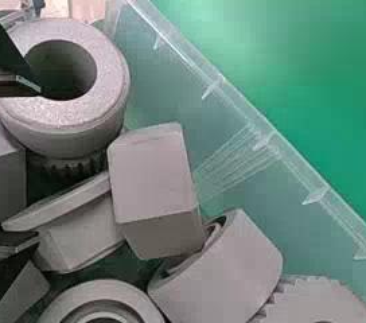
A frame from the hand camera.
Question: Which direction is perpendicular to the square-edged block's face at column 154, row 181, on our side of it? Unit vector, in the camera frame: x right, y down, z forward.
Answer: [-0.06, -0.28, -0.96]

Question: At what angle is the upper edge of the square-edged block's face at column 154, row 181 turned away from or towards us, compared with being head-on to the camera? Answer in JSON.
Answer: {"direction": "away", "degrees": 13}

